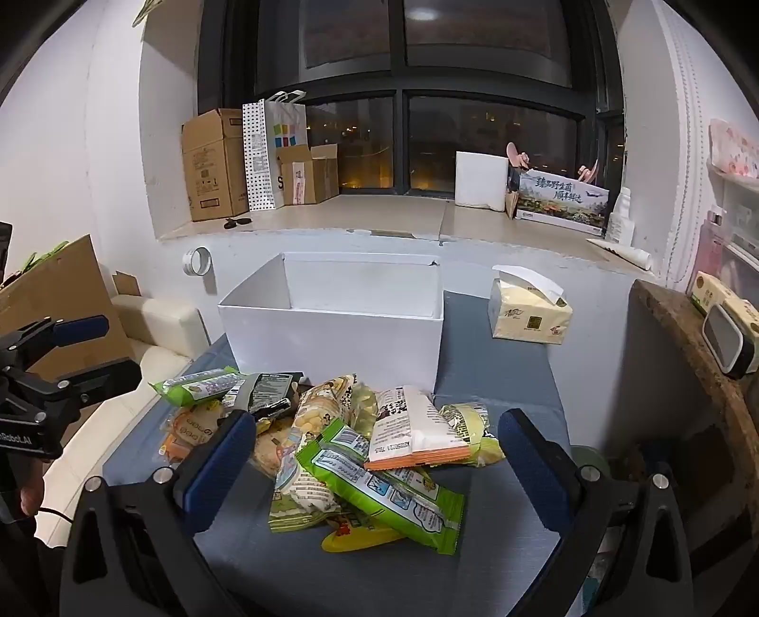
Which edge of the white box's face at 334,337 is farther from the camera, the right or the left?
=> left
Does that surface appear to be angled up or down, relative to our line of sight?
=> down
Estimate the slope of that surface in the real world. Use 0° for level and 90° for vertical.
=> 90°
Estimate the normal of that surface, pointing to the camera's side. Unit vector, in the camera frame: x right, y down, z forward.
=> (-0.15, 0.50, -0.85)
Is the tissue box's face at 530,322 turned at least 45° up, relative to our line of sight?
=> nope
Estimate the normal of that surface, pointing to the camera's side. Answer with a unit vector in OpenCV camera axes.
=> (-0.21, 0.49, -0.85)
